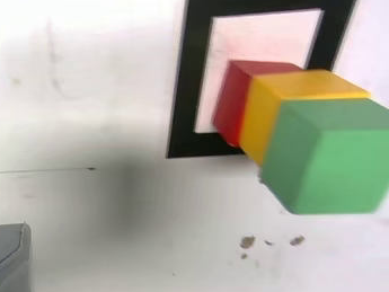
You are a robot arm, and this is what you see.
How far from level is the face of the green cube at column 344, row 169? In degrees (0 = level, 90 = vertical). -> 5 degrees
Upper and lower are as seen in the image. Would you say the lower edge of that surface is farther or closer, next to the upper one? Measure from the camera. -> farther
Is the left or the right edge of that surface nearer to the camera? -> left
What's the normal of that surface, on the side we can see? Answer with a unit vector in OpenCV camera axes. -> (0.21, 0.36, -0.91)
